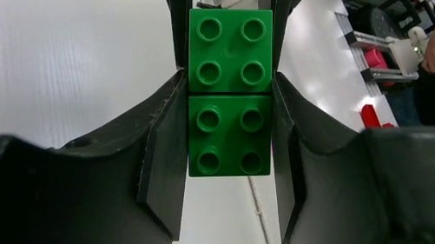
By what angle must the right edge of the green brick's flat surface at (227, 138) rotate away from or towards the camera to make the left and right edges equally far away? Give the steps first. Normal (right, down, forward): (-0.03, 0.30, -0.95)
Result: 0°.
